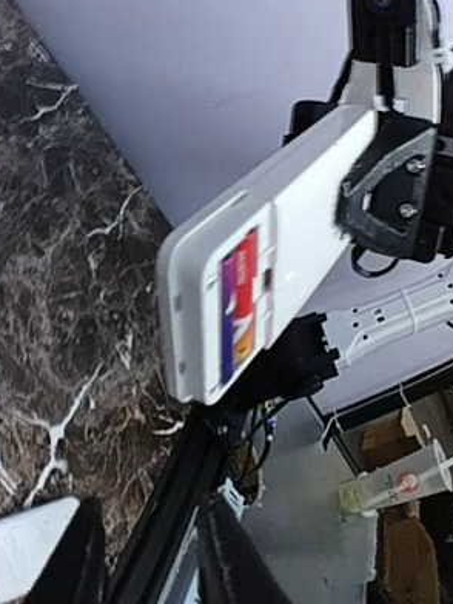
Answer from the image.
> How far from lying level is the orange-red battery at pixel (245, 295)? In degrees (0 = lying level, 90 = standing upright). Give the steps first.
Ends: lower (243, 361); upper (246, 230)
Axis, upper to lower (right, down, forward): x=0.01, y=0.82, z=0.57
Up: x=0.82, y=-0.42, z=-0.39
Result: 34 degrees.
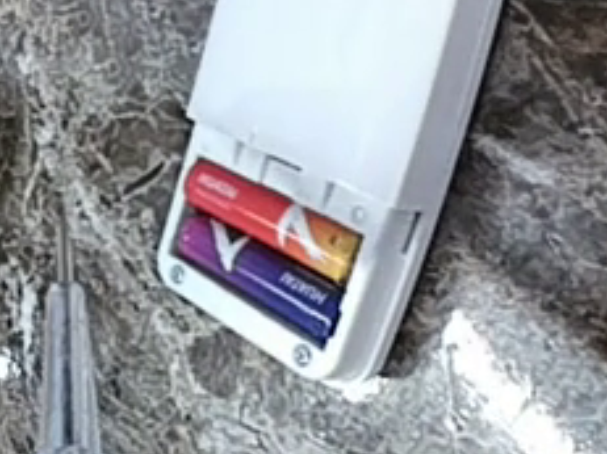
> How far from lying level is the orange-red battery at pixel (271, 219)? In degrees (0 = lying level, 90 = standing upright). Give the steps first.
Ends: left (188, 175); right (353, 263)
Axis, right to left (right, down, forward): x=-0.72, y=-0.37, z=0.59
Up: x=-0.64, y=-0.01, z=-0.77
Result: 1 degree.
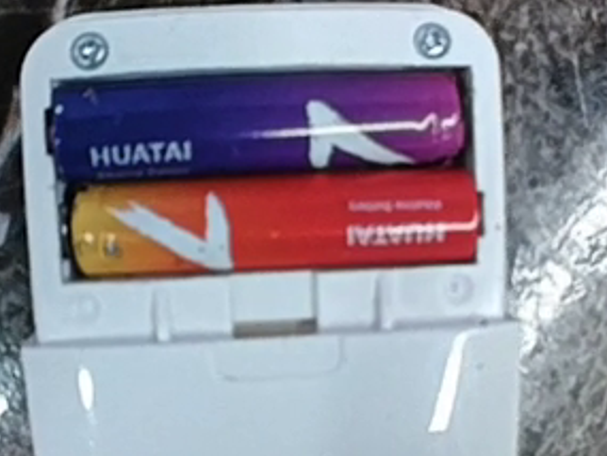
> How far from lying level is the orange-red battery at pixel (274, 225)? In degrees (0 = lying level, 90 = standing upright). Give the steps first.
Ends: right (478, 217); left (69, 234)
Axis, left to right (right, down, forward): x=1.00, y=-0.04, z=0.09
Up: x=0.10, y=0.07, z=-0.99
Result: 1 degree.
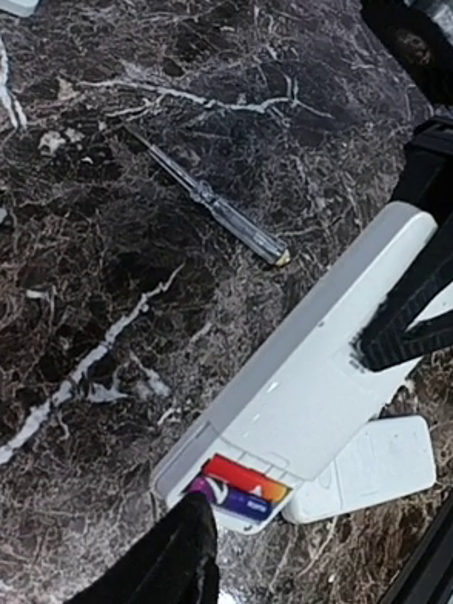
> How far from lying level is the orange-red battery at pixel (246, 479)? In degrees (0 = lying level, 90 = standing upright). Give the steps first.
Ends: right (287, 496); left (206, 461)
Axis, left to right (right, down, forward): x=0.71, y=0.52, z=0.47
Up: x=0.56, y=-0.28, z=-0.78
Result: 7 degrees.
